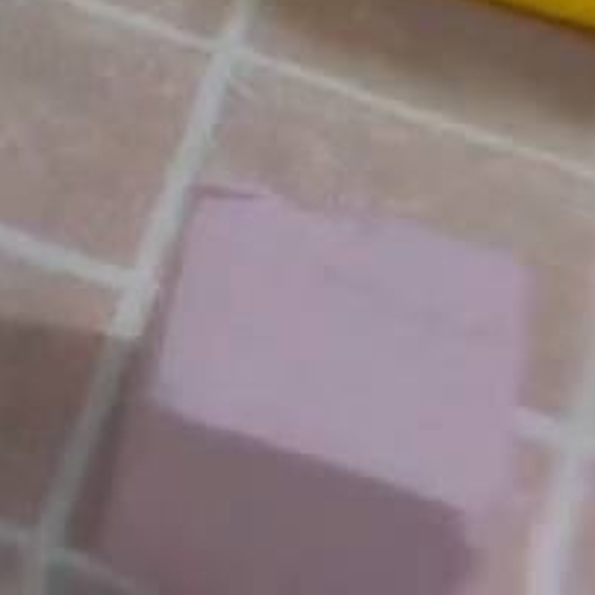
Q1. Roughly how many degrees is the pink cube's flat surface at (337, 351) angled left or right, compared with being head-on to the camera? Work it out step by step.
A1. Normal (right, down, forward): [0.22, -0.59, -0.77]
Result: Right by 16°

